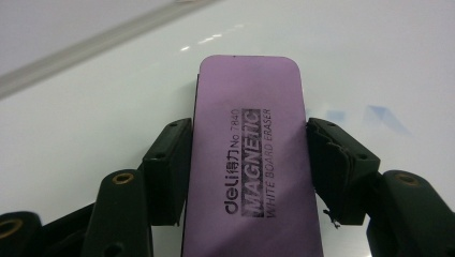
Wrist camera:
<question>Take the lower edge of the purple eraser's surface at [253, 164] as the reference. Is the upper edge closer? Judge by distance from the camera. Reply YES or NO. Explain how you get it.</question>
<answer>Normal (right, down, forward): x=-0.01, y=-0.42, z=-0.91
Result: NO</answer>
